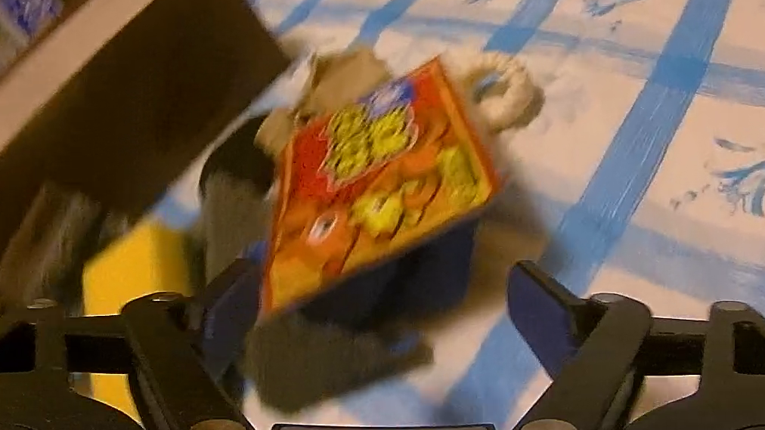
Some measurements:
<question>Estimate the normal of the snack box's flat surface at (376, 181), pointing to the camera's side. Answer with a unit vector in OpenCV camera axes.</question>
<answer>x=-0.48, y=-0.67, z=-0.57</answer>
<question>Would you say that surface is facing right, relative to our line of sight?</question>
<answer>no</answer>
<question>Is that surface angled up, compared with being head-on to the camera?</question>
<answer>yes</answer>
